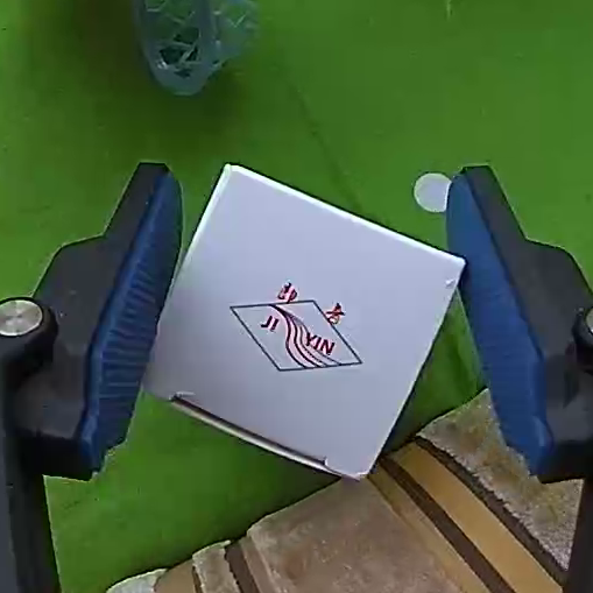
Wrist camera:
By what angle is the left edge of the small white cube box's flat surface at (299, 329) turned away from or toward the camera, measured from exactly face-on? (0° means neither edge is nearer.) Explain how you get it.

Normal (right, down, forward): (0.02, 0.00, -1.00)
Result: toward the camera by 1°

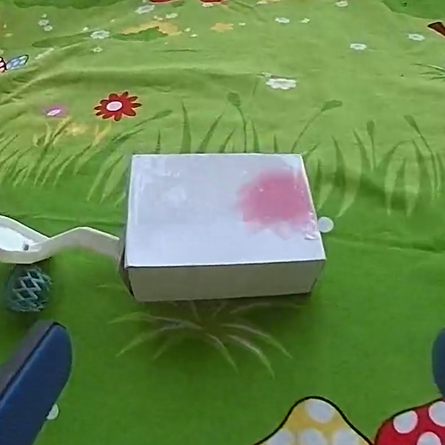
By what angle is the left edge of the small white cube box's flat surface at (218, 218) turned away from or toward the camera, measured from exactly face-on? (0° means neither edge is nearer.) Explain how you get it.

Normal (right, down, forward): (0.05, -0.57, -0.82)
Result: toward the camera by 3°

